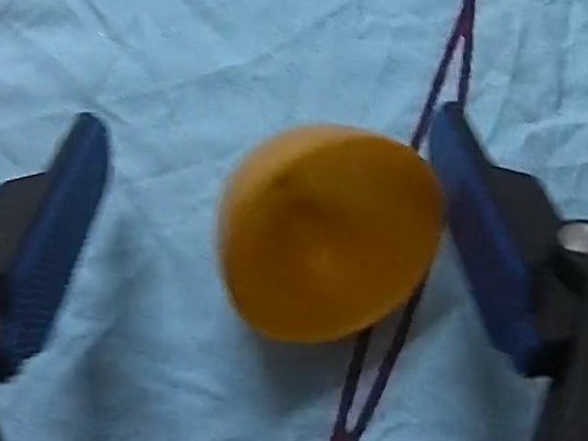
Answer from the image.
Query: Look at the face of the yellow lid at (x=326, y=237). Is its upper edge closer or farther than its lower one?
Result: Closer
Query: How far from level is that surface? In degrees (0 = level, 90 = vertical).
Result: 41°
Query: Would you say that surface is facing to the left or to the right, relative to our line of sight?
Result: Right
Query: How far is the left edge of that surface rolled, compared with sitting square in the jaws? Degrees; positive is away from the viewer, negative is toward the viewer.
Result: -12
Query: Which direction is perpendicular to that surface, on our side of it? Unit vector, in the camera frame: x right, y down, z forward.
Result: (0.25, 0.41, -0.88)
